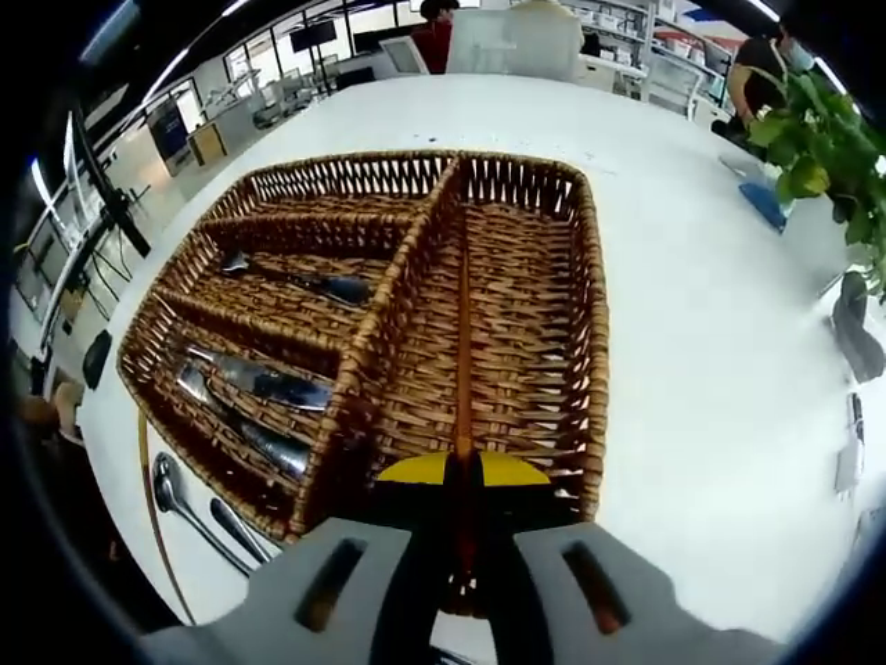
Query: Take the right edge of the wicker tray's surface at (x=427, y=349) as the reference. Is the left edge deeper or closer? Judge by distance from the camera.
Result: deeper
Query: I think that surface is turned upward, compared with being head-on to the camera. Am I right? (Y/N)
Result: Y
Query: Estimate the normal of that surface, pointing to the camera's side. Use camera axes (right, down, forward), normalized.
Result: [-0.09, -0.50, -0.86]
